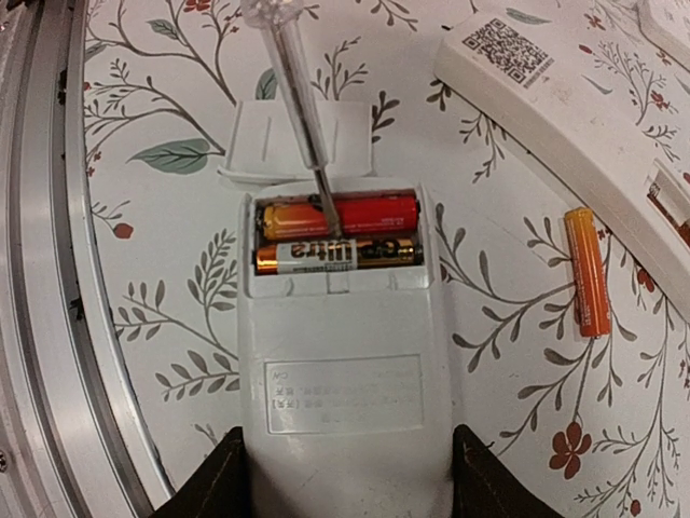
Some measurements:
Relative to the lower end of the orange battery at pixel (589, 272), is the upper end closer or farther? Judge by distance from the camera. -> Farther
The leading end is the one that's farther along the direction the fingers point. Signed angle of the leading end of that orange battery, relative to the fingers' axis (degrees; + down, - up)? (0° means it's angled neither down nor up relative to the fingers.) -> -50
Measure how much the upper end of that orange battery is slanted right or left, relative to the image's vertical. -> Left by 9°
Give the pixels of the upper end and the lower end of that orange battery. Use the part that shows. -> (576, 209) and (597, 336)
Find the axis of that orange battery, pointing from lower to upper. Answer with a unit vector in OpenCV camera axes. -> [-0.03, -0.97, 0.26]
